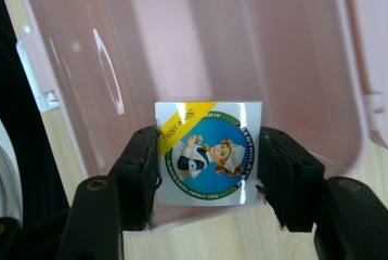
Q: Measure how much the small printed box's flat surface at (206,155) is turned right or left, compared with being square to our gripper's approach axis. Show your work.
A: Normal (right, down, forward): (-0.04, 0.15, -0.99)
Fingers: (-0.03, -0.31, 0.95)
Result: 4 deg left
